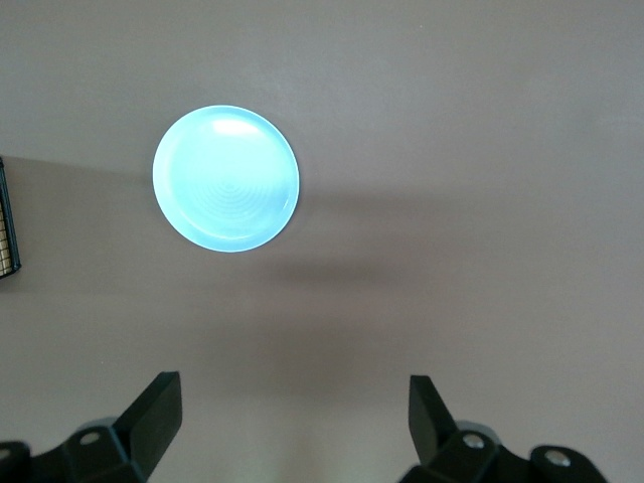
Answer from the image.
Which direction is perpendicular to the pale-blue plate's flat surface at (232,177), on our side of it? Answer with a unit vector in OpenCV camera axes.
[0.00, 0.25, -0.97]
